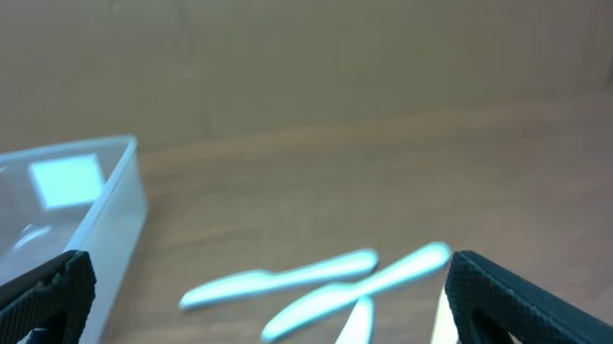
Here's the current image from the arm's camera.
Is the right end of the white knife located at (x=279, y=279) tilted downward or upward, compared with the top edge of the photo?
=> up
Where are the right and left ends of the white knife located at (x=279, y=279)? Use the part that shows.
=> (x=379, y=260) and (x=178, y=298)
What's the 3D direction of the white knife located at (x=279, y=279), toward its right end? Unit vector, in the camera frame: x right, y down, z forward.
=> (0.97, -0.18, 0.13)
